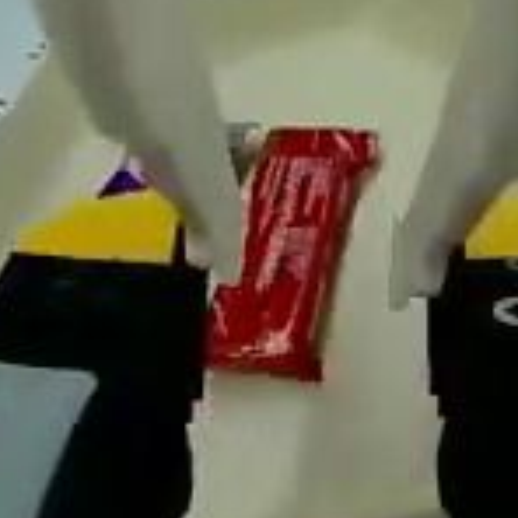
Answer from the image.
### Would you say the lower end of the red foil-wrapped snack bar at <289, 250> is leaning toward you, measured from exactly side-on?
yes

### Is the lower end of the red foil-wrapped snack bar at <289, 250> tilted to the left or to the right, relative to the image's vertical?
left

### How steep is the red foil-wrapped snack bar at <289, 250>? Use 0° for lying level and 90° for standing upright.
1 degree

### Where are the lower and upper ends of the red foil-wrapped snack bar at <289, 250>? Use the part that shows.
<252, 378> and <324, 119>

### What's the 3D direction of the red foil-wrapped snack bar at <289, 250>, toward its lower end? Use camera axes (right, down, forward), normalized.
(-0.25, 0.85, -0.47)

